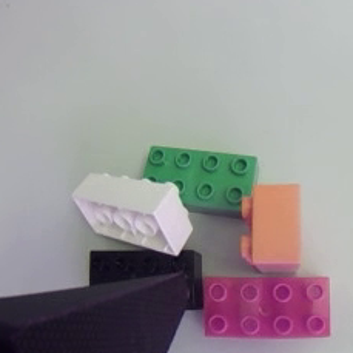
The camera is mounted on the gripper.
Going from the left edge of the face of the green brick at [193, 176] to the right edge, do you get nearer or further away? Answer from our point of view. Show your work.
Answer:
Normal (right, down, forward): x=-0.29, y=-0.32, z=-0.90
Result: Nearer
